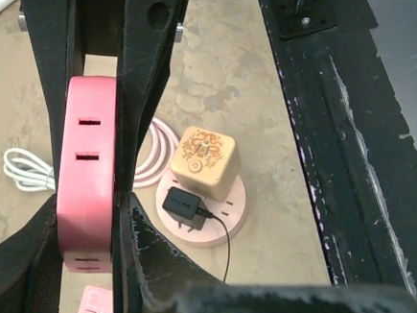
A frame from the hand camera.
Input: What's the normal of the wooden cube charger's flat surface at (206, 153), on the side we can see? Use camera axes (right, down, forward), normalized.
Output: x=-0.17, y=-0.36, z=-0.92
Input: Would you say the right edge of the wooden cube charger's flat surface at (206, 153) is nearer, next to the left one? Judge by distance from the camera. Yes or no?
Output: yes
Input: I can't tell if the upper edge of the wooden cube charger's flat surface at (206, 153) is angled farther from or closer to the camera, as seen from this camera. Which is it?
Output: farther
